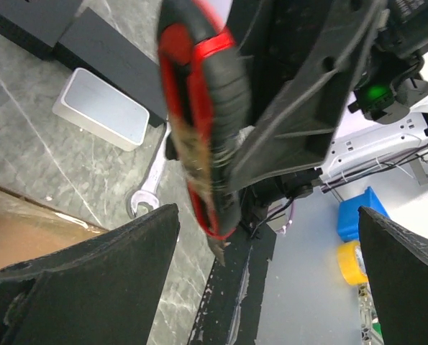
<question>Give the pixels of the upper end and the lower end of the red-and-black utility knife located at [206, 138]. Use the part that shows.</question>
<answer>[191, 0] and [221, 263]</answer>
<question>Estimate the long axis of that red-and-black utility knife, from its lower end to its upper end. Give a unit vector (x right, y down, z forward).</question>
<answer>(-0.06, -0.66, -0.75)</answer>
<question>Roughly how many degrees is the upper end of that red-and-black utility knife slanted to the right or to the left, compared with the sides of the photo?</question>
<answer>Left by 6 degrees.</answer>
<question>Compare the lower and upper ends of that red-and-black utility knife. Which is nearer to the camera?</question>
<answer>Upper.</answer>
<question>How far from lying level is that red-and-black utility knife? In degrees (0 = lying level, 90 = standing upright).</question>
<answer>42 degrees.</answer>
